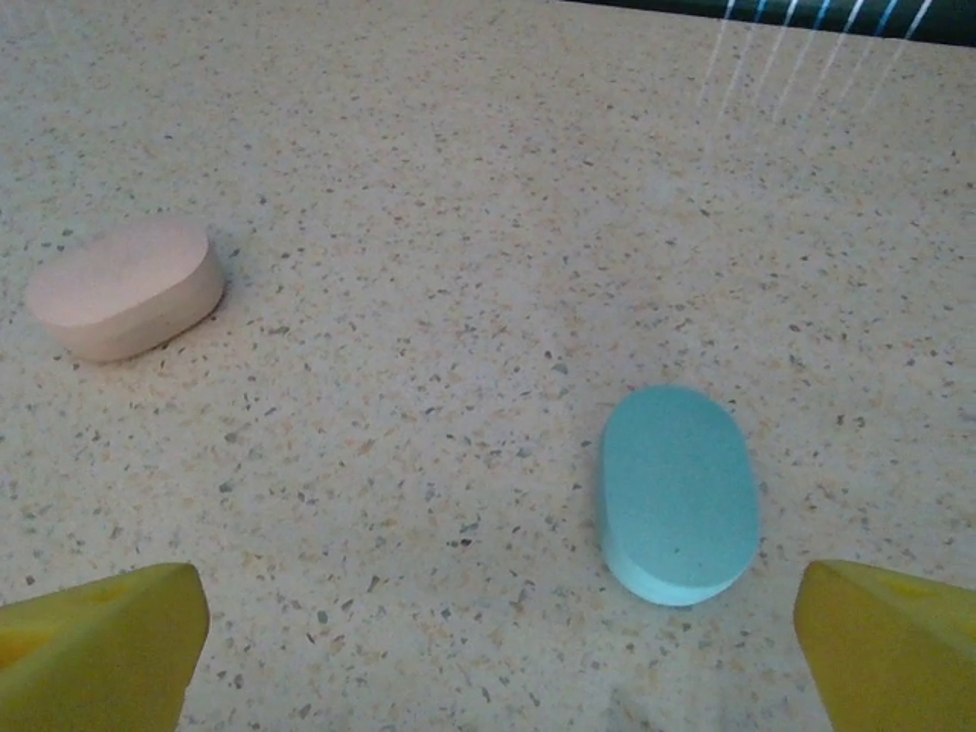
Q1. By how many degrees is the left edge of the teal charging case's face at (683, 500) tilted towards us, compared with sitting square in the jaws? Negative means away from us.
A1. 1

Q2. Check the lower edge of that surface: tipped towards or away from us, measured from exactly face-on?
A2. Towards

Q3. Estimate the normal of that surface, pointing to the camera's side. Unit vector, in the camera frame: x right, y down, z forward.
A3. (0.00, -0.58, -0.82)

